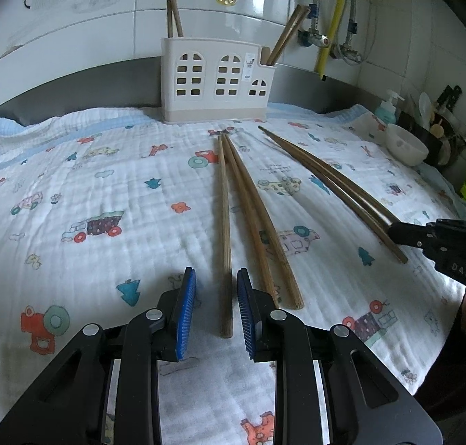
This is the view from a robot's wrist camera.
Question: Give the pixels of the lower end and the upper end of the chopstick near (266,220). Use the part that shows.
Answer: (300,308) and (225,134)

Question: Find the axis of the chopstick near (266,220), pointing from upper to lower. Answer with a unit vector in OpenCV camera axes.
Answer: x=0.21, y=0.72, z=-0.66

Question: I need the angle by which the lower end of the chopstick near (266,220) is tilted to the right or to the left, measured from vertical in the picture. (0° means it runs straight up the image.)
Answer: 23 degrees right

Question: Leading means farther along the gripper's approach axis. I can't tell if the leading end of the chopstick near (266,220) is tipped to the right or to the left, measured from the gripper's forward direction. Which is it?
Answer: Left

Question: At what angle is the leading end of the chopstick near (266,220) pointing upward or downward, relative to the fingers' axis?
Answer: 31 degrees up

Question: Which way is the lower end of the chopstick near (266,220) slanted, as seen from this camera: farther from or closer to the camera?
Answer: Closer

